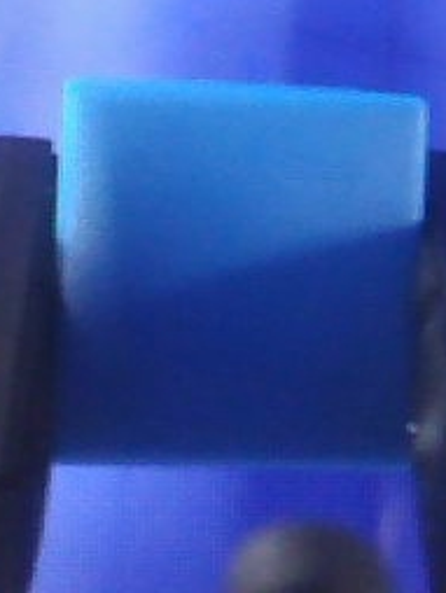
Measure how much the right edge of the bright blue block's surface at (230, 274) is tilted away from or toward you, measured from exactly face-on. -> 4° away.
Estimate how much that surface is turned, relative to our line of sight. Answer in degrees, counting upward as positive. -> -14
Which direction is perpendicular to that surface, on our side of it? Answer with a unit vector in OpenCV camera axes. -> x=0.07, y=0.25, z=-0.97
